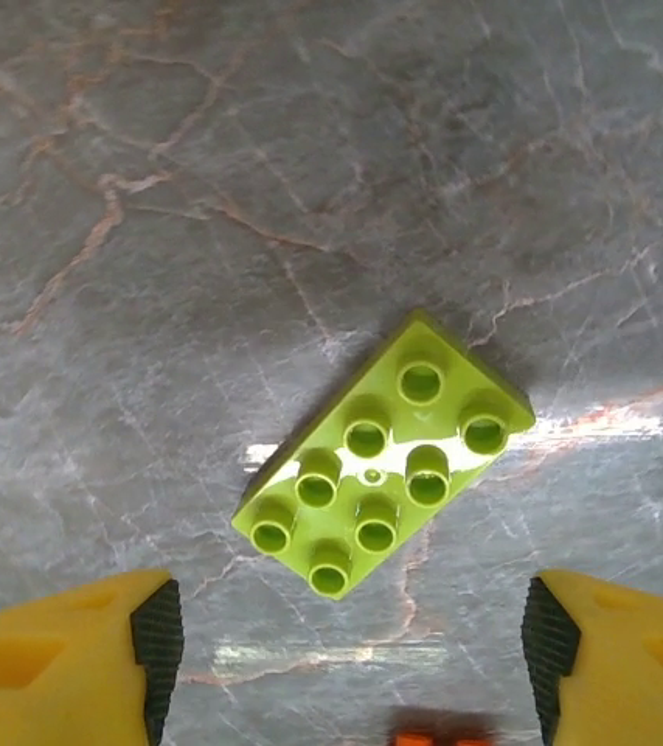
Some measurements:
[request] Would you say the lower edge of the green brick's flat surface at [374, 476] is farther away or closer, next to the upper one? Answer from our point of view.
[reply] Farther away
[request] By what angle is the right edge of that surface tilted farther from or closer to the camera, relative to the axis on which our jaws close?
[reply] 8 deg closer to the camera
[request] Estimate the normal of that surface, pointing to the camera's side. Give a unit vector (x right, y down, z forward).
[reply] x=-0.17, y=0.36, z=-0.92
